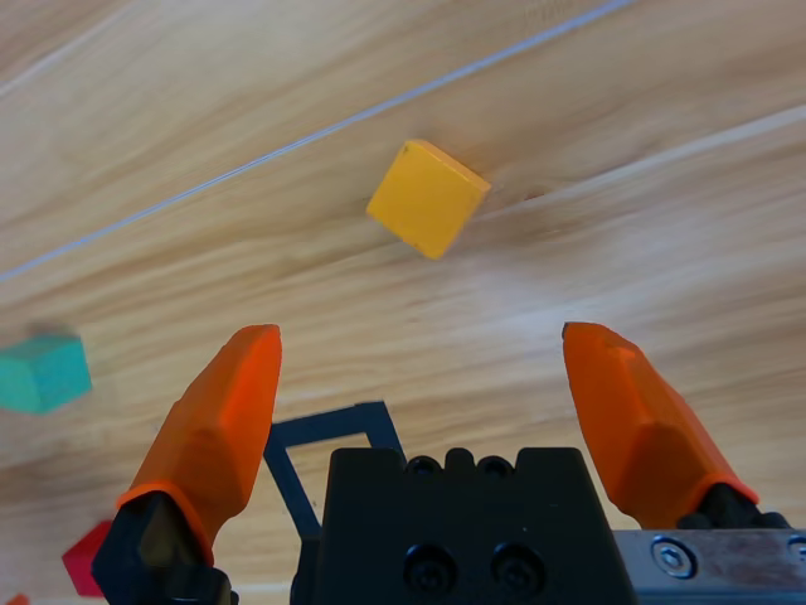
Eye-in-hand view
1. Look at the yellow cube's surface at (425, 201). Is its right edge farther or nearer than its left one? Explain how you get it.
Normal (right, down, forward): [-0.26, 0.27, -0.93]
Result: Nearer
